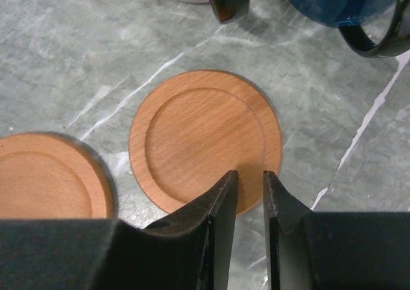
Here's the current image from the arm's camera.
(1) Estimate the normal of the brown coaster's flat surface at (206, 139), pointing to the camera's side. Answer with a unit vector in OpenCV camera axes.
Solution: [-0.16, 0.00, -0.99]
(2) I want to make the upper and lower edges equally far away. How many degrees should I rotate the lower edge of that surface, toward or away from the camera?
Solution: Turn it 1 deg away from the camera.
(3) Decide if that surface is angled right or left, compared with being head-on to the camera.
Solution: Left.
